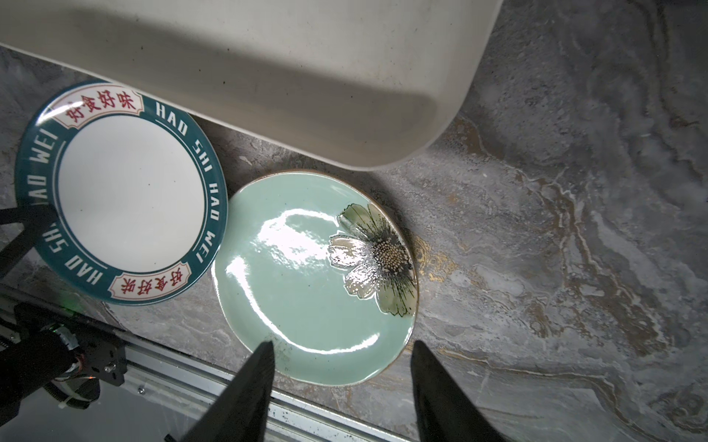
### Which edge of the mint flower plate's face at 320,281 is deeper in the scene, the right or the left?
left

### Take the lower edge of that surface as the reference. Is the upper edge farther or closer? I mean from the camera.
closer

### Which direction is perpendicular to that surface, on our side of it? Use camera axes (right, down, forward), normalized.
(-0.20, 0.26, -0.95)

